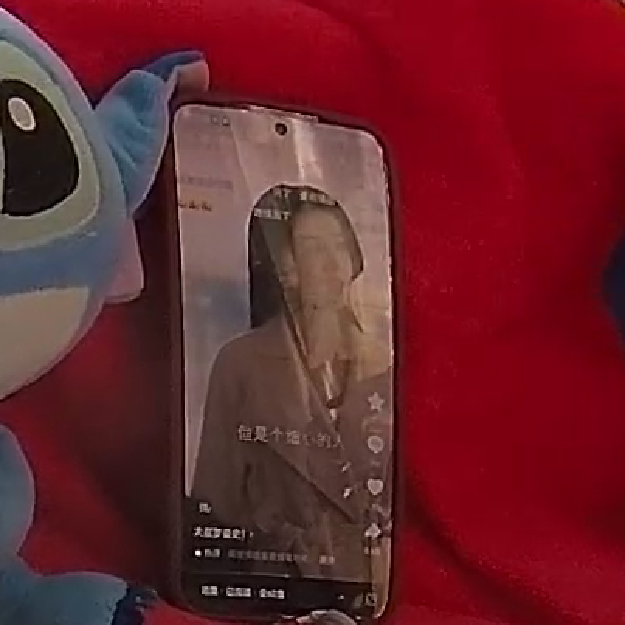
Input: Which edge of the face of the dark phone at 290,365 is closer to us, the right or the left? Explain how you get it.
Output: Normal (right, down, forward): [0.39, -0.11, -0.91]
Result: left
